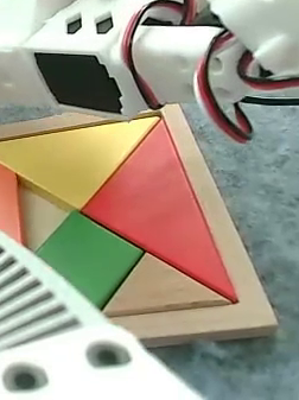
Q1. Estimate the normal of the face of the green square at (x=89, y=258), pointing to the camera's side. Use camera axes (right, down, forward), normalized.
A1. x=0.03, y=-0.58, z=-0.82

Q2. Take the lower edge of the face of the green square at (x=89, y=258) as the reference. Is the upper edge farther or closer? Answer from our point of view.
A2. farther

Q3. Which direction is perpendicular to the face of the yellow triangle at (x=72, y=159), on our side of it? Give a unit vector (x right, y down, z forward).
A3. x=0.03, y=-0.57, z=-0.82

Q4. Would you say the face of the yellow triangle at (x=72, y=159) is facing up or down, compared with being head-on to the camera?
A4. up

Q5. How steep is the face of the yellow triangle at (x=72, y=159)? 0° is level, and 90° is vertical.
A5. 0 deg

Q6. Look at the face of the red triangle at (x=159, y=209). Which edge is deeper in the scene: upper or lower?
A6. the upper edge

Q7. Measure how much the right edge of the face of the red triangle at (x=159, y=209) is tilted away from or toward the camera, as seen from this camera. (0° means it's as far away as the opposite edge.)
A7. 4 deg away from the camera

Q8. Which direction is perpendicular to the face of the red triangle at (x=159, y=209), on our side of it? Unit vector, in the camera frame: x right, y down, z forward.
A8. x=0.04, y=-0.57, z=-0.82

